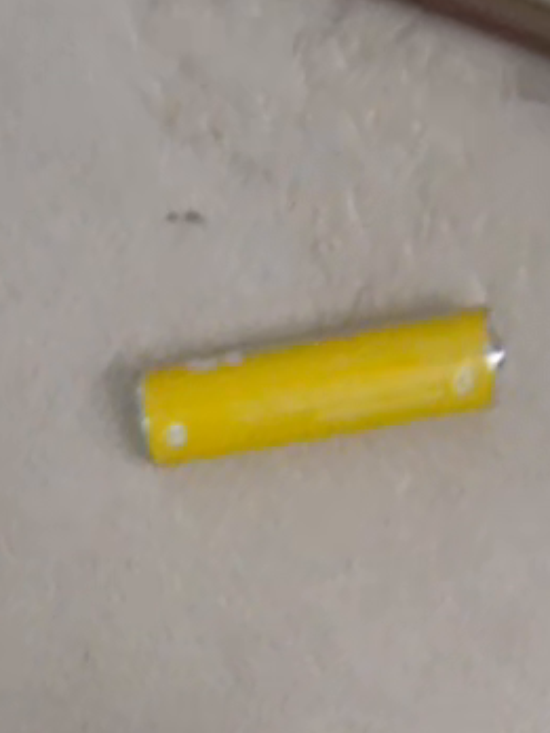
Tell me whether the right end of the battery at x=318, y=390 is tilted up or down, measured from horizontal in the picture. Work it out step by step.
Ends: right x=500, y=355; left x=139, y=424
Result: up
